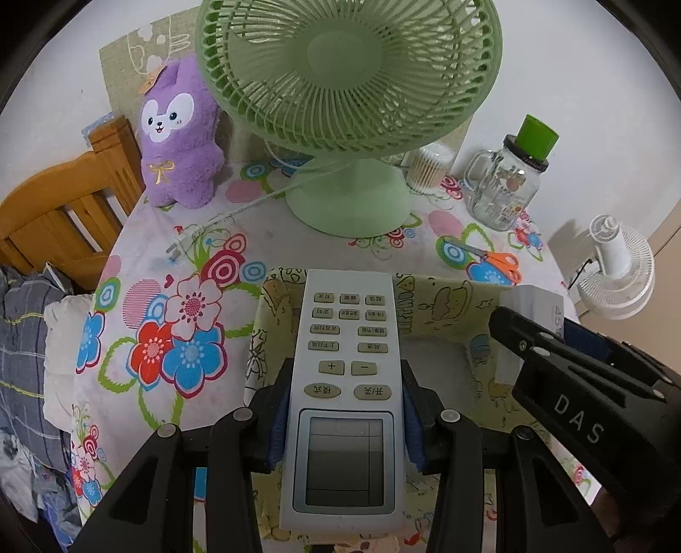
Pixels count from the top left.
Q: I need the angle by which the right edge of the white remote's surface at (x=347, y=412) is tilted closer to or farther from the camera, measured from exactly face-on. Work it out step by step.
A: Normal (right, down, forward): x=0.03, y=-0.67, z=-0.74
Result: farther from the camera by 3°
